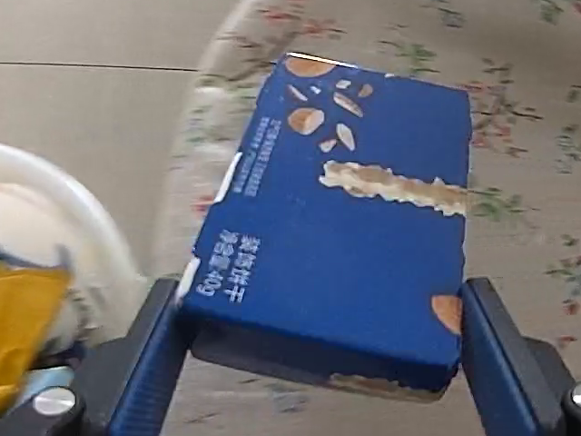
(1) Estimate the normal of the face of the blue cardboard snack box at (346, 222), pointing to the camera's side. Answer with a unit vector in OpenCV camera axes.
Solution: (0.09, -0.56, -0.82)
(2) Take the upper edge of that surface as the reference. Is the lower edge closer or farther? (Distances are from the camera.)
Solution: closer
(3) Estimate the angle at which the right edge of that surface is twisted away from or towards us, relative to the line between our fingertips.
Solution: away from us by 7°
